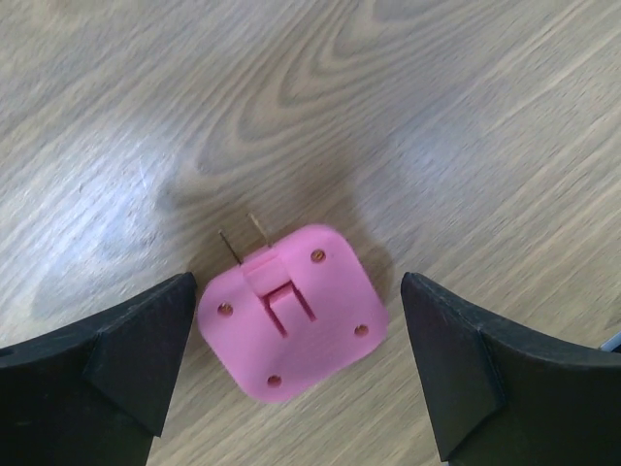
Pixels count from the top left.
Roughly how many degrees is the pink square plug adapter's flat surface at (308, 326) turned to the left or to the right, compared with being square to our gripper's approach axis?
10° right
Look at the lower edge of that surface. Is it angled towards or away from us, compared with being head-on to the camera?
away
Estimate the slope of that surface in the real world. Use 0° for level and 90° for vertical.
2°
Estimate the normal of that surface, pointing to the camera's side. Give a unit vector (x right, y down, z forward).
[0.12, 0.18, -0.98]
